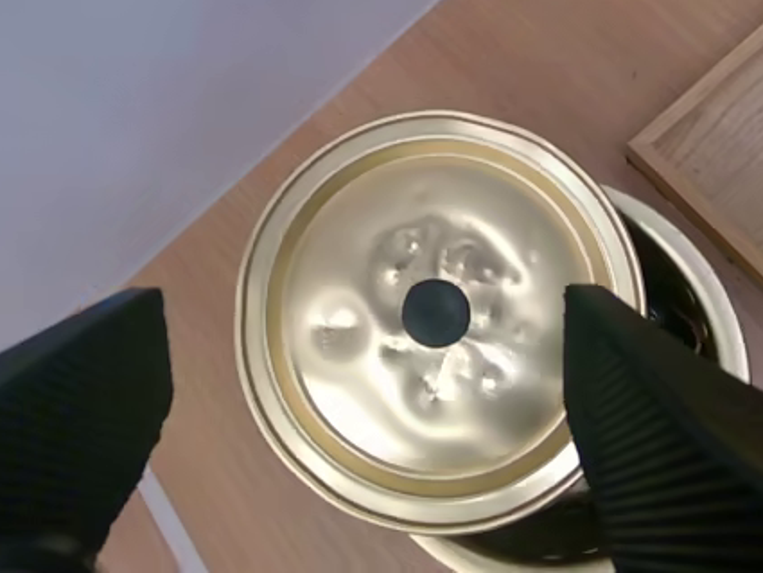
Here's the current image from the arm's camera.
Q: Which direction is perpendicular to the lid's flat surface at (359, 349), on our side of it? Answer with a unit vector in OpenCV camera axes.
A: (-0.18, -0.01, -0.98)
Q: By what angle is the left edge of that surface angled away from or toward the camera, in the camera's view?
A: 12 deg away.
